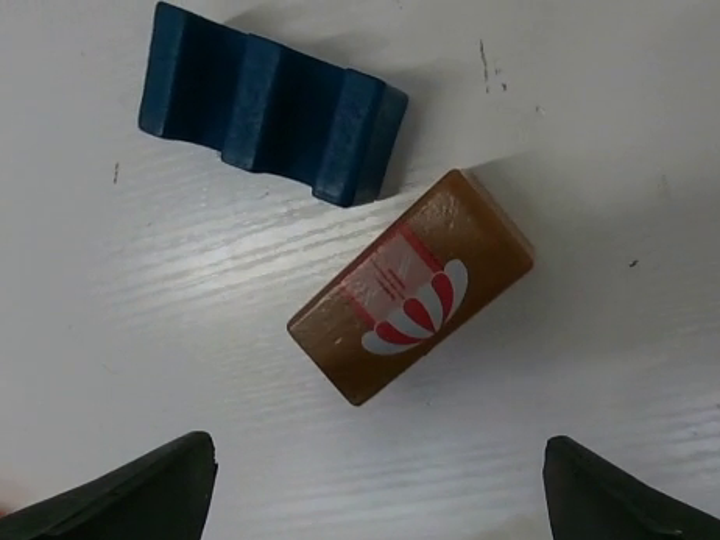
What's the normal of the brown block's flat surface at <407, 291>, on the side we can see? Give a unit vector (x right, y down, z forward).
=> x=-0.24, y=0.16, z=-0.96
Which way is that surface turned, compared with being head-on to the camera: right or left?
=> left
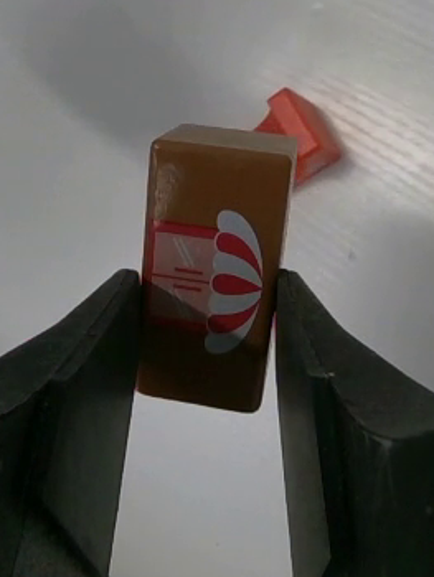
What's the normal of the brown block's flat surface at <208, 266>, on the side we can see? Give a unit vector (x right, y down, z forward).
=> x=-0.15, y=0.34, z=-0.93
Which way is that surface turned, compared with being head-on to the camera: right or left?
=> left
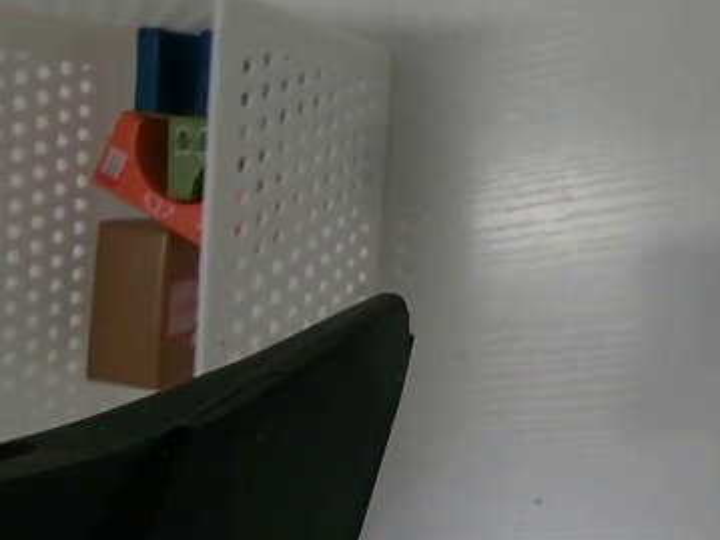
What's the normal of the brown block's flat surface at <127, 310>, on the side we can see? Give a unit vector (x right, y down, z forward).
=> x=-0.50, y=0.11, z=-0.86
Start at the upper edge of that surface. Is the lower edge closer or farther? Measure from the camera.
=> farther
